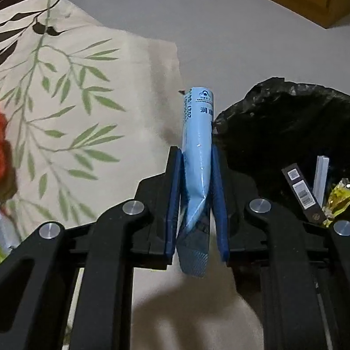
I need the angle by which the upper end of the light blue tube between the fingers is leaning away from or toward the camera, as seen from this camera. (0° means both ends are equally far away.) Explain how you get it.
Ends: upper 197,87; lower 194,276
Axis, lower to upper (right, down, forward): [0.06, -0.93, 0.36]
Result: away from the camera by 22 degrees

